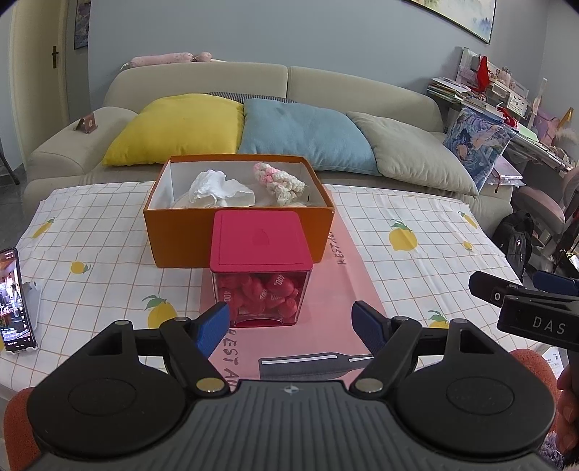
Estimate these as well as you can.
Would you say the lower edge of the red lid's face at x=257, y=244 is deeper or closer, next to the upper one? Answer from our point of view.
closer
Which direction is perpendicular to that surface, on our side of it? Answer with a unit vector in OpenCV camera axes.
x=0.14, y=-0.76, z=-0.63
